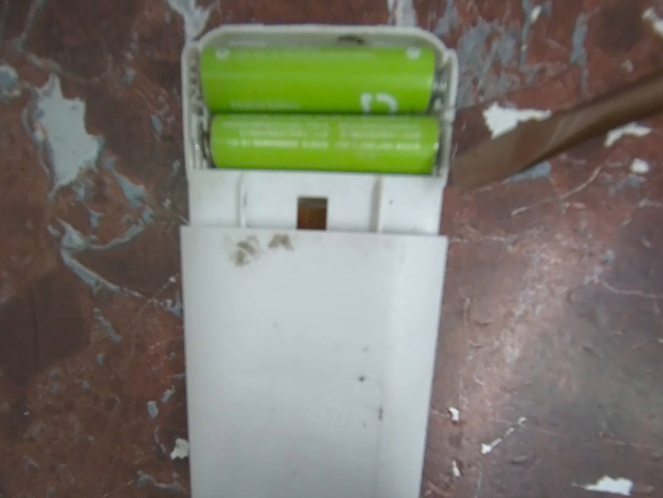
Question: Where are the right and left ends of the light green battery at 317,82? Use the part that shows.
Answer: 436,80 and 201,84

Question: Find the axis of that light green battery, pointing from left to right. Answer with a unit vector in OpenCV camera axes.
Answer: (1.00, 0.01, 0.01)

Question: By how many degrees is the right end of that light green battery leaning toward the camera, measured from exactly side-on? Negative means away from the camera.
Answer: 2

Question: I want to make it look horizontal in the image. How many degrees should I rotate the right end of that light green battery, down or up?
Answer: Turn it down by 1°.

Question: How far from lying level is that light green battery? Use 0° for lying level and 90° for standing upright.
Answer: 0°.

